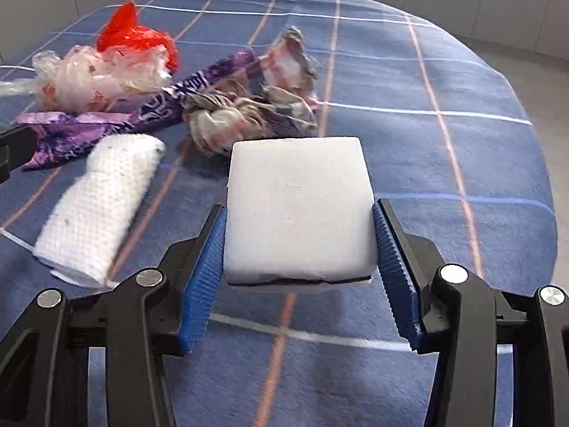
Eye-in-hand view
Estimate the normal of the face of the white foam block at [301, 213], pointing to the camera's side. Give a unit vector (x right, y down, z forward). [-0.03, -0.48, -0.88]
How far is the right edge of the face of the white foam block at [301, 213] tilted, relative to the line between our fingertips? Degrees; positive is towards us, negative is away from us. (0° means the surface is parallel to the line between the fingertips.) 0
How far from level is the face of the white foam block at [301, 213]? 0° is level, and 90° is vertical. 10°.
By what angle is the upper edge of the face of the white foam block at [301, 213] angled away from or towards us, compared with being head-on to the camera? Away by 28°.
